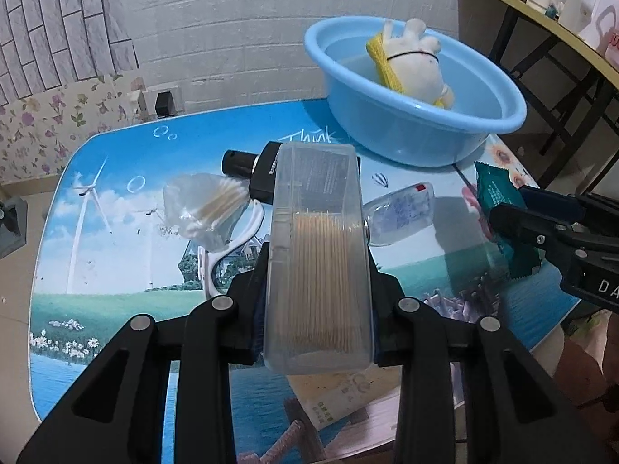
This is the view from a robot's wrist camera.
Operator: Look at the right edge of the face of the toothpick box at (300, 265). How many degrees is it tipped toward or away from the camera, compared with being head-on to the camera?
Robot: away by 6°
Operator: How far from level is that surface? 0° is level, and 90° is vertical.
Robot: 10°
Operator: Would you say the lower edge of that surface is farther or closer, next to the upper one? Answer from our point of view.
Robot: closer
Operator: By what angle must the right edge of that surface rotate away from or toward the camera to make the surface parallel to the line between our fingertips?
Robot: turn it toward the camera by 7°
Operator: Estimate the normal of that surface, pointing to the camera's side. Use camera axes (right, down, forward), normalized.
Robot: [0.13, -0.36, -0.92]
